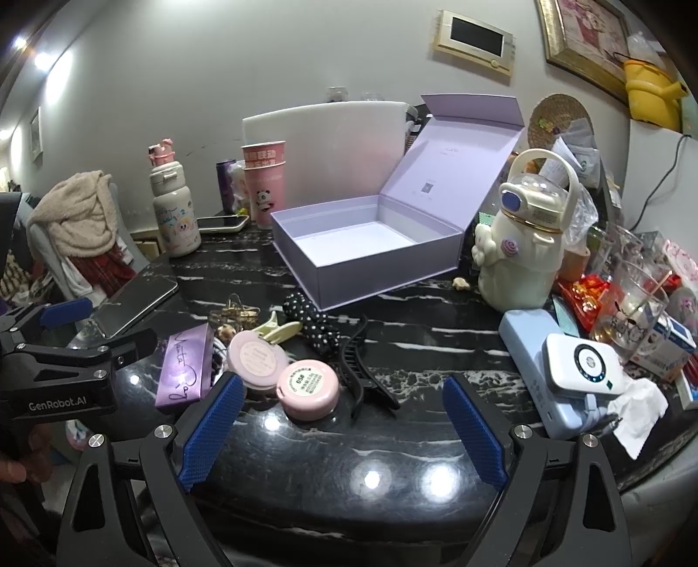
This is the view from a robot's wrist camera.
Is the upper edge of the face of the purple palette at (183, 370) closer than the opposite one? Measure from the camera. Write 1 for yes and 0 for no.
0
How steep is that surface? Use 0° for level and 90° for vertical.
8 degrees
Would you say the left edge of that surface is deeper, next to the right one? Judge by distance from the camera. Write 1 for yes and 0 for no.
1
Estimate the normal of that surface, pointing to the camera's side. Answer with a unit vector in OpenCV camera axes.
[-0.13, -0.78, -0.61]
